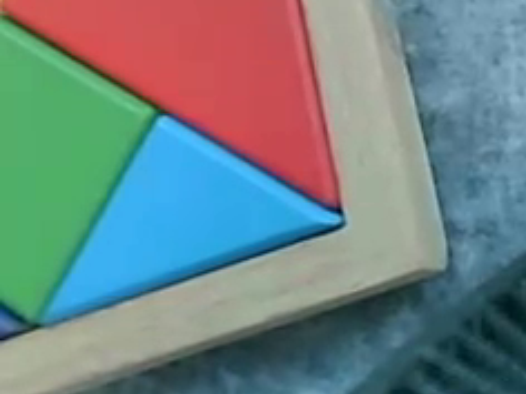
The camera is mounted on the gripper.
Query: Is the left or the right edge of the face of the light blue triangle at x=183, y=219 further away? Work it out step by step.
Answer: Normal (right, down, forward): (-0.54, -0.04, -0.84)
Result: the left edge
